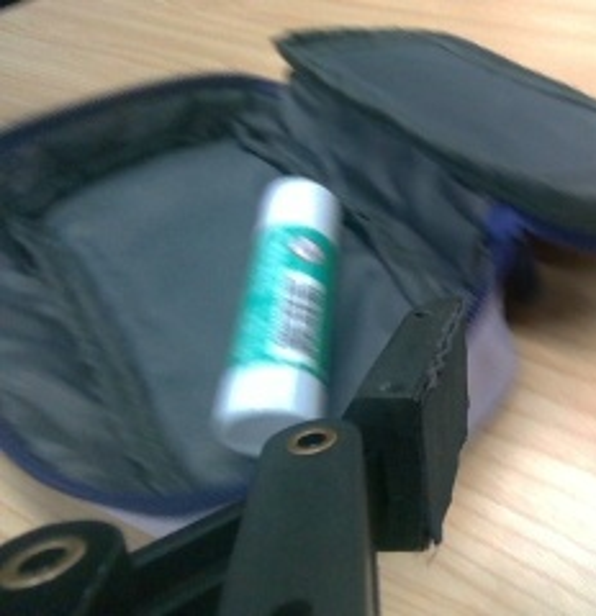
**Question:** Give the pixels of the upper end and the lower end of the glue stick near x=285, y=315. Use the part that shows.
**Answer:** x=307, y=179 and x=262, y=456

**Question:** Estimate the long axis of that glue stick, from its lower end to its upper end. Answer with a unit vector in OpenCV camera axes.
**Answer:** x=0.10, y=-0.77, z=0.63

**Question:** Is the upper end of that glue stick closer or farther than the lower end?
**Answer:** farther

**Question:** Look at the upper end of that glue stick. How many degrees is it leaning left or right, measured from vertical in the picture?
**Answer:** right by 9°

